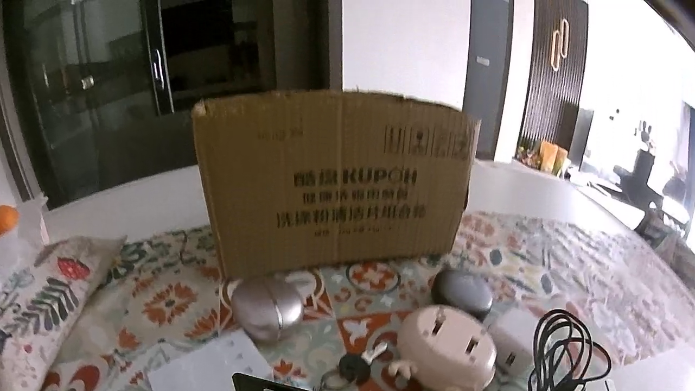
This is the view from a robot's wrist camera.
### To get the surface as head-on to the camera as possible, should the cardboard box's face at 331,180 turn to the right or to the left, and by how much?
Turn it left by 19 deg

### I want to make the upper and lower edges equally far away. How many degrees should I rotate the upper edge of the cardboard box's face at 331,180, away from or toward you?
Turn it away from me by 22 deg

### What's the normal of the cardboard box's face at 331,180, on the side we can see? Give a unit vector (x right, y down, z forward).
[0.34, 0.40, -0.85]

